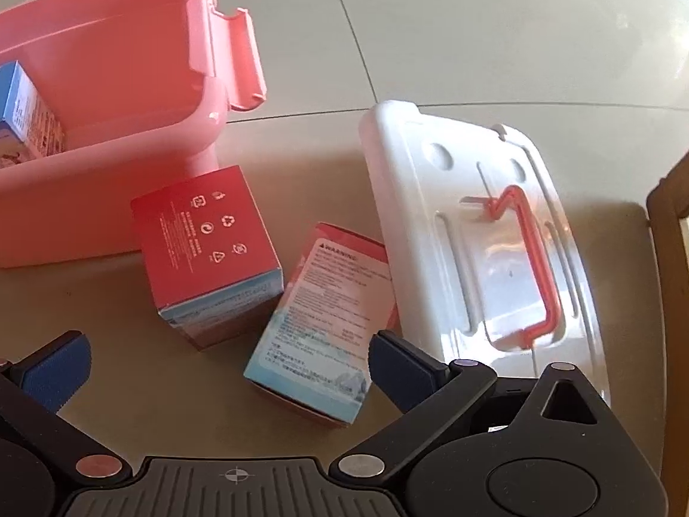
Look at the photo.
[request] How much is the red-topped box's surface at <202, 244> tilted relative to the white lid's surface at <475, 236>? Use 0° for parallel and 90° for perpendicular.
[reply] 22°
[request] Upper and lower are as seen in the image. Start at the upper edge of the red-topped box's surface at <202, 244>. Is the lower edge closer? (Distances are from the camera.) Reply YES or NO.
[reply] YES
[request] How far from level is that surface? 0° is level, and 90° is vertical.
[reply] 1°
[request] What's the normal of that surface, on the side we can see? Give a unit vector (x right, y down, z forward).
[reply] [0.09, -0.38, -0.92]
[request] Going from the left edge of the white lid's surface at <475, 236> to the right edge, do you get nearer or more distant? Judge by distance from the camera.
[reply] more distant
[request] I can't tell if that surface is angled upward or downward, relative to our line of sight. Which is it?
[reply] up
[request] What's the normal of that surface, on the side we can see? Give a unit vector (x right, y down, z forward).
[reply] [0.45, -0.41, -0.79]
